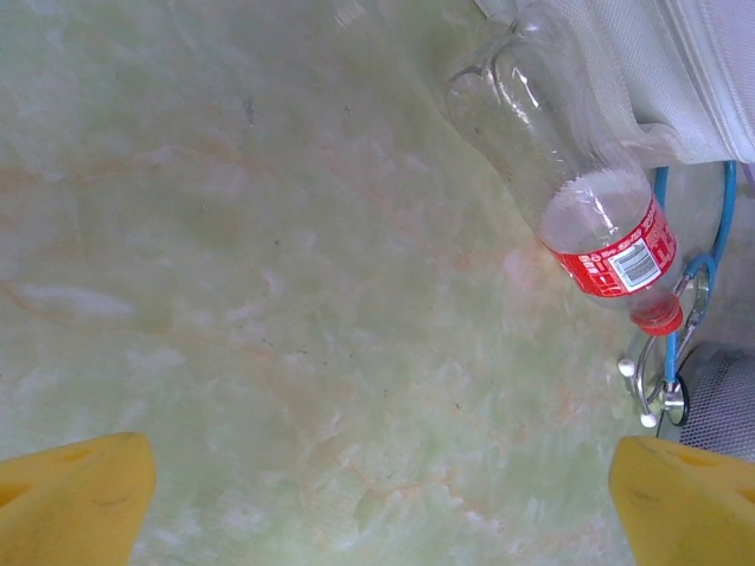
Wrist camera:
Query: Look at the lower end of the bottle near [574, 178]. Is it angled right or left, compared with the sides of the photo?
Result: Right.
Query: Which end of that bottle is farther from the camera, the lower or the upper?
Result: Lower.
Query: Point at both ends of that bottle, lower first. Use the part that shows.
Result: [661, 335] and [485, 23]
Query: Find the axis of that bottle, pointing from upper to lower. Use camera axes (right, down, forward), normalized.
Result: (0.61, 0.66, 0.43)
